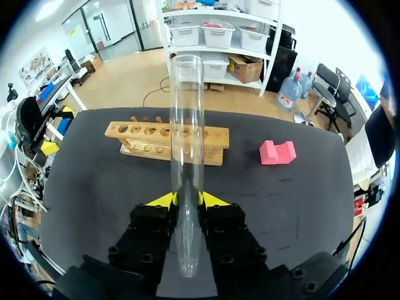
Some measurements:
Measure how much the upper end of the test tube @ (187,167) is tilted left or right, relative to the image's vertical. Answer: 1 degree left.
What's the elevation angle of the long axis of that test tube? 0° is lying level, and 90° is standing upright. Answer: 26 degrees.
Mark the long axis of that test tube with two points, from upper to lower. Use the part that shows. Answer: (187,54) and (190,277)
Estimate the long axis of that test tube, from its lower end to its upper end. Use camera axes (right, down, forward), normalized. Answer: x=-0.01, y=-1.00, z=0.01
